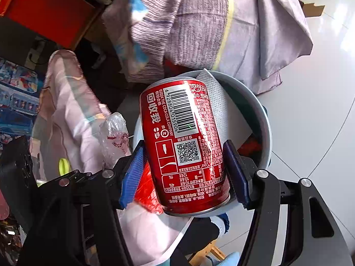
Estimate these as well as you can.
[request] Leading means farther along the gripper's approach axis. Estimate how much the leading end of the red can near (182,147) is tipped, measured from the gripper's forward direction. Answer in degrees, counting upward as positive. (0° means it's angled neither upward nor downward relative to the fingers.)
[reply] 58
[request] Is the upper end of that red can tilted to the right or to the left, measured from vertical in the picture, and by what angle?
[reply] 11° left
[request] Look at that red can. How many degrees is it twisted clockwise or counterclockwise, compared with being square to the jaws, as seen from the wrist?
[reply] 13° CCW
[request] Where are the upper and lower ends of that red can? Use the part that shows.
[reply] (170,78) and (196,215)
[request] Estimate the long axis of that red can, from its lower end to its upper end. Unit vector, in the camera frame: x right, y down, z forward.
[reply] x=-0.18, y=-0.98, z=0.12
